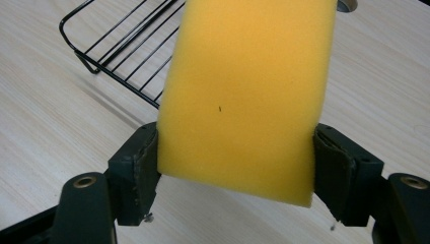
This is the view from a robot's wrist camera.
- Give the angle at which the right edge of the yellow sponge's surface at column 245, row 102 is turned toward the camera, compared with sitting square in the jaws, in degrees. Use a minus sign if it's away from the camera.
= 2
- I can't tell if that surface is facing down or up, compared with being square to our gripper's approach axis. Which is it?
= up
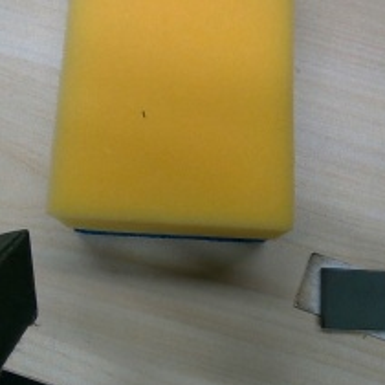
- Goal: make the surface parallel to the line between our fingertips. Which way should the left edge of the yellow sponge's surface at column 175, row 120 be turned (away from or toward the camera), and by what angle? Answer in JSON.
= {"turn": "none", "degrees": 0}
